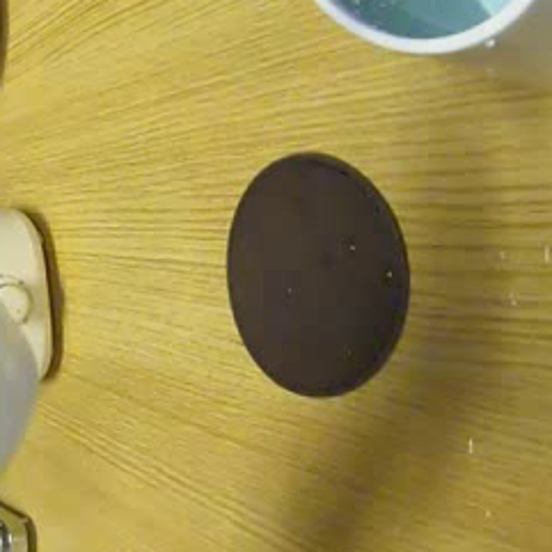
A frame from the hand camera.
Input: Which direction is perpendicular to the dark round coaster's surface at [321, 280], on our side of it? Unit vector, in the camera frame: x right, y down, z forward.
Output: x=-0.59, y=0.03, z=-0.81
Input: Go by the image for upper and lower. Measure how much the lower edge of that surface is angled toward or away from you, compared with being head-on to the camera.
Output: 2° away from me.
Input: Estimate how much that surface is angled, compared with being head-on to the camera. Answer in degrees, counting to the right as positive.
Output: -33
